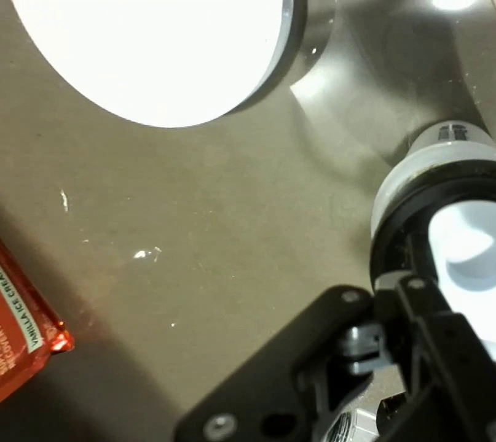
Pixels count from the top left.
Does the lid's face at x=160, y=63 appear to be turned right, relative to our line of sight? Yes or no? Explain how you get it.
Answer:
Normal (right, down, forward): x=-0.35, y=0.38, z=-0.85
Result: No.
